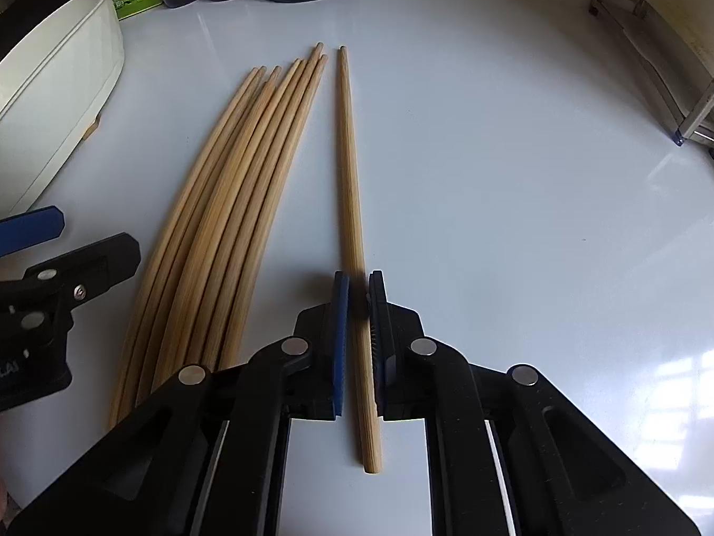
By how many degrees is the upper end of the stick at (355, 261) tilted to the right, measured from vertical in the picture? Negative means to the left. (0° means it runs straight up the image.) -4
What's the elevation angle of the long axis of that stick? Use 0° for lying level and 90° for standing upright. 1°
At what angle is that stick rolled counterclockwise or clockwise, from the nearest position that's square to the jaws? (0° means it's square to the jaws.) 5° CCW
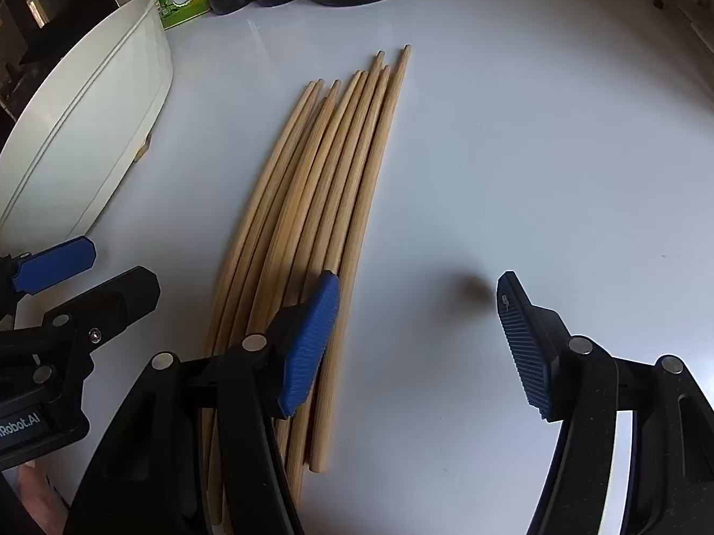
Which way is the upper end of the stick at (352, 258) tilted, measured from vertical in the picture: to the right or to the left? right
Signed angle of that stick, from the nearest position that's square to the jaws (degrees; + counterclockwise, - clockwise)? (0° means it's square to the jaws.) -10
